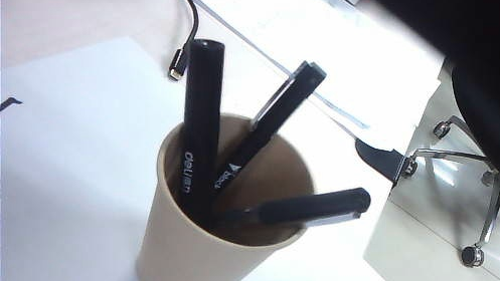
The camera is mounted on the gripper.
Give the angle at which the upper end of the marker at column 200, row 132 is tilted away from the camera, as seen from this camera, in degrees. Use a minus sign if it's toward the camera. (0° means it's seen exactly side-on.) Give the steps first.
Ends: upper column 208, row 40; lower column 192, row 225
Axis, lower to upper (right, down, forward): x=0.11, y=-0.91, z=-0.40
Result: -24
